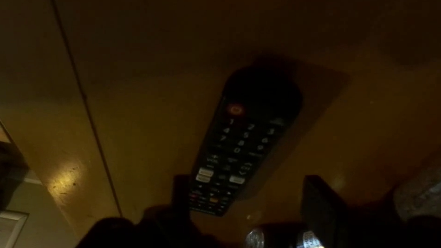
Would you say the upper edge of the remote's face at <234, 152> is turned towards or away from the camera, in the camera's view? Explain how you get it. Normal (right, down, forward): (-0.11, 0.78, -0.62)
Result: towards
